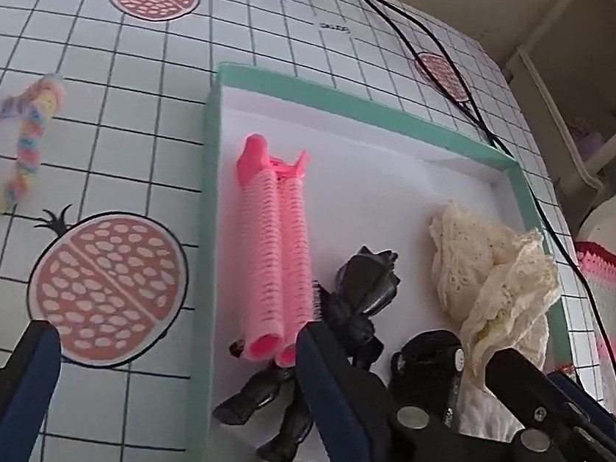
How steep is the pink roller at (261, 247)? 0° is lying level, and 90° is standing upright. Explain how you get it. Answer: Ends: upper (253, 134); lower (266, 360)
Axis, lower to upper (right, down, forward): x=-0.12, y=-0.71, z=0.69
Up: x=0.45, y=-0.46, z=-0.77
Result: 15 degrees
